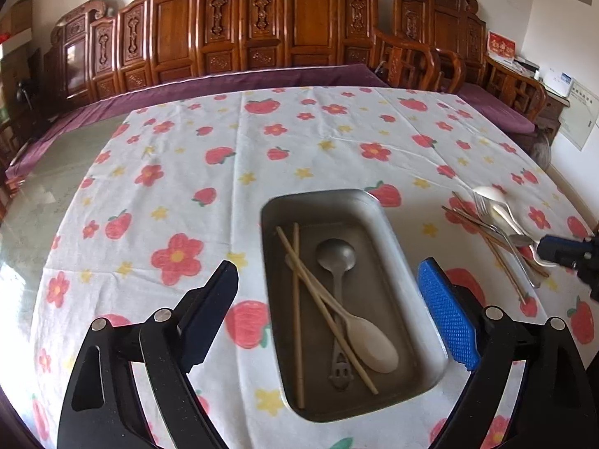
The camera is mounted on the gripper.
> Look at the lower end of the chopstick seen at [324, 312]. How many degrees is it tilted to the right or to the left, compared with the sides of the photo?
Right by 30 deg
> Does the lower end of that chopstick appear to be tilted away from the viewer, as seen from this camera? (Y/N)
N
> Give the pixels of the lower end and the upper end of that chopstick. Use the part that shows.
[376, 394] and [278, 225]
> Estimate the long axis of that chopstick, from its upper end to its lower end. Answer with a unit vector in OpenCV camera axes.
[0.43, 0.76, -0.49]
